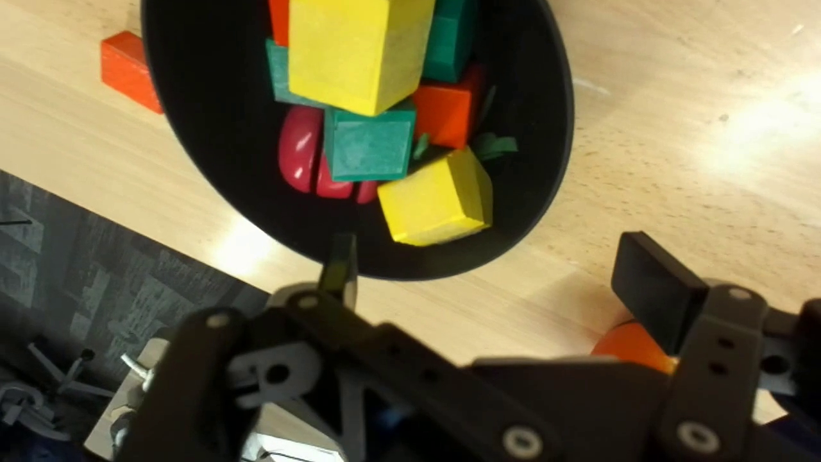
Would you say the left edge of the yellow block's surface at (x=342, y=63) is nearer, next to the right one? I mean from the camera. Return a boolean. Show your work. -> Normal (right, down, forward): (-0.30, 0.58, -0.75)
Result: false
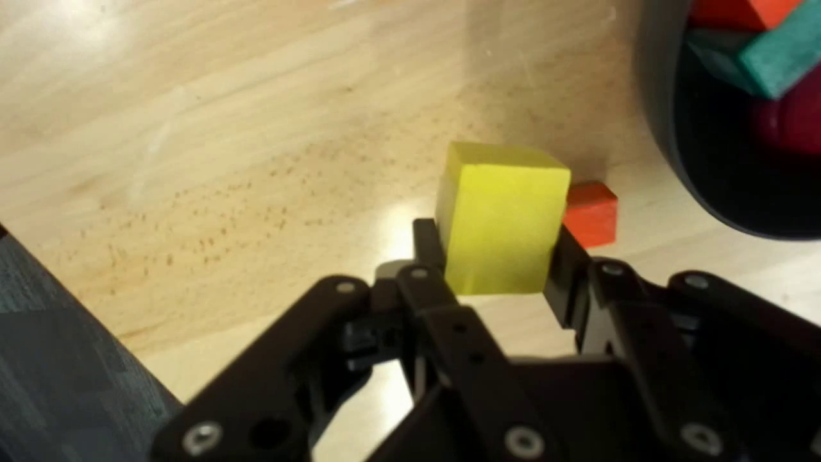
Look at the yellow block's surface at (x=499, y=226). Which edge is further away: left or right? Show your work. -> Normal (right, down, forward): (0.11, 0.31, -0.94)
Result: the right edge
